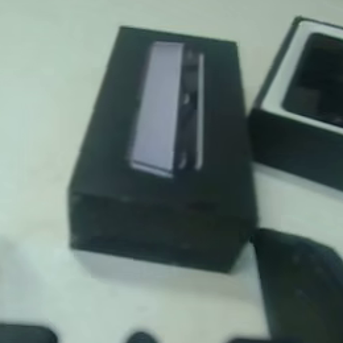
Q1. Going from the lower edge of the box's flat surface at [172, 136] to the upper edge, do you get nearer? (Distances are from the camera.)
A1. No

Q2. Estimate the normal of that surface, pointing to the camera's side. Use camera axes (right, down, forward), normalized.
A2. [0.19, -0.74, -0.64]

